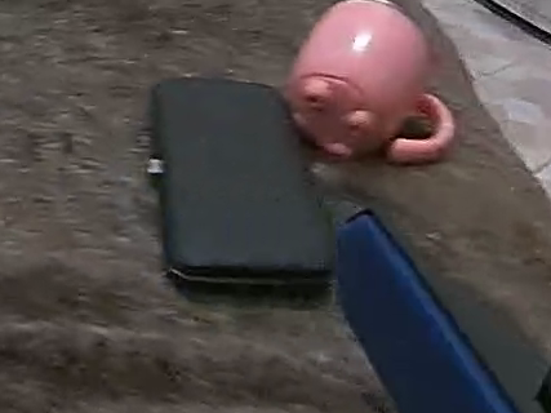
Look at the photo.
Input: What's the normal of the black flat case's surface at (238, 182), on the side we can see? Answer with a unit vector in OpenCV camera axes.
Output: (0.23, -0.74, -0.63)
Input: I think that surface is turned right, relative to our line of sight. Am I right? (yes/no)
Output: Yes.
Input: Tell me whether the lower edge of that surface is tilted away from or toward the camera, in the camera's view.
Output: Toward.
